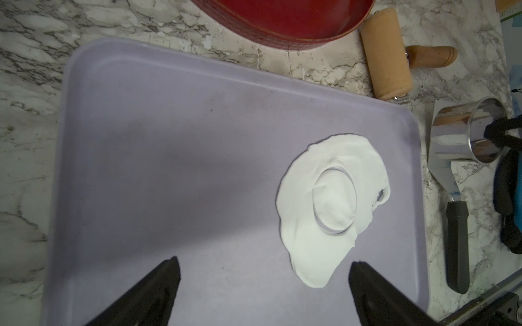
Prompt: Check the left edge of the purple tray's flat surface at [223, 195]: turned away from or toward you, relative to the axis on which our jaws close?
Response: Toward

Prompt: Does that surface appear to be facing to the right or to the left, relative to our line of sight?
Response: Right

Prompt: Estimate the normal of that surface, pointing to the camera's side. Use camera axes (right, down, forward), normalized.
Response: x=0.35, y=-0.10, z=-0.93

